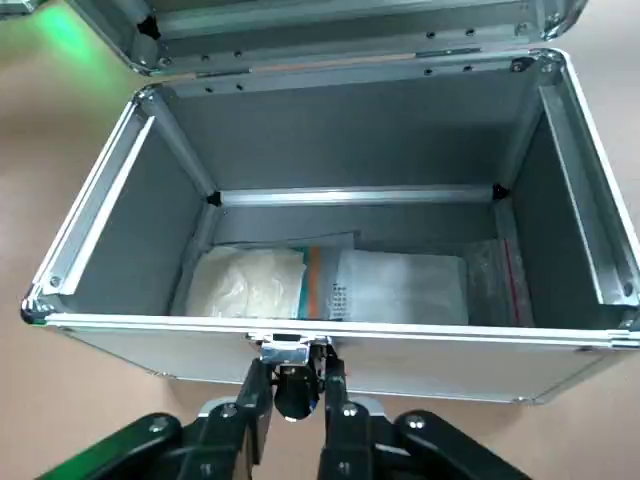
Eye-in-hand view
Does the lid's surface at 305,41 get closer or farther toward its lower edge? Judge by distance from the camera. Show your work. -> Normal (right, down, forward): (-0.17, -0.11, -0.98)
Result: closer
